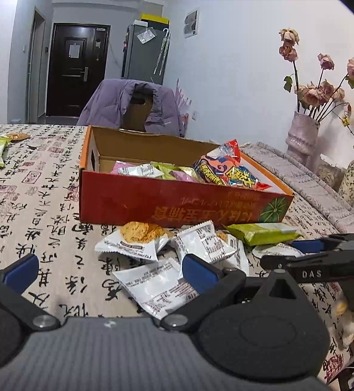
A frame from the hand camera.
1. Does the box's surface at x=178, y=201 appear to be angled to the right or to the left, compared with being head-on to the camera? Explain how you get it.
Normal (right, down, forward): x=0.27, y=0.56, z=-0.78
Result: right
